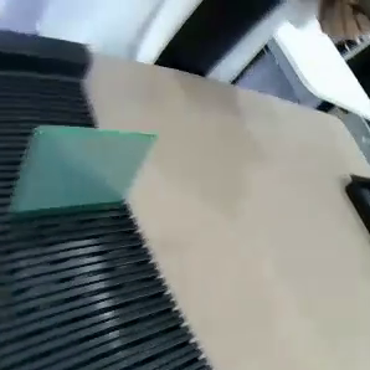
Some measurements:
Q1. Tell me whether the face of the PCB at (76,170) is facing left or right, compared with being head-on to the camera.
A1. Right.

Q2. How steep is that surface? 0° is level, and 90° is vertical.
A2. 77 deg.

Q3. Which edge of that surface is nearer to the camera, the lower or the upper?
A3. The upper edge.

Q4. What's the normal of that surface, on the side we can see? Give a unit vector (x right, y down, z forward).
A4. x=0.54, y=0.67, z=-0.51

